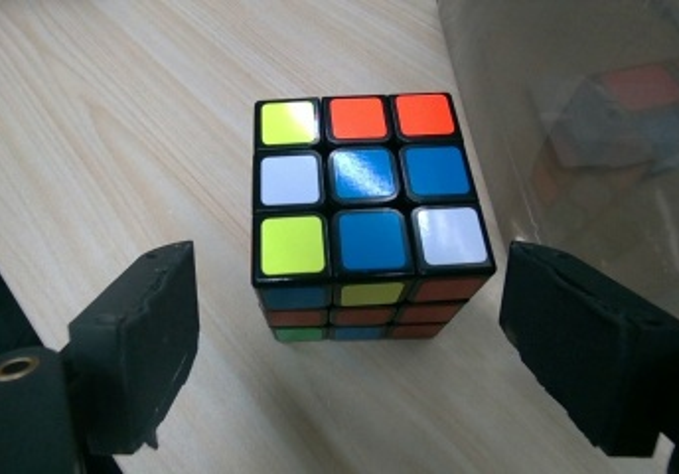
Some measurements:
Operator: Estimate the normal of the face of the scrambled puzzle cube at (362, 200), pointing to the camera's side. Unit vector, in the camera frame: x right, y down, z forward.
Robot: (0.05, -0.44, -0.90)
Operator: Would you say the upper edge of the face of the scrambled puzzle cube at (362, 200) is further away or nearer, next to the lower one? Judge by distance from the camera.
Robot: further away
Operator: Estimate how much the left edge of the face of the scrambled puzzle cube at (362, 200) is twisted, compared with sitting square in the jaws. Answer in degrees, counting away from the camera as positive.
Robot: 1
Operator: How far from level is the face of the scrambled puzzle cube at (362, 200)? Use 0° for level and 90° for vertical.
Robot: 1°
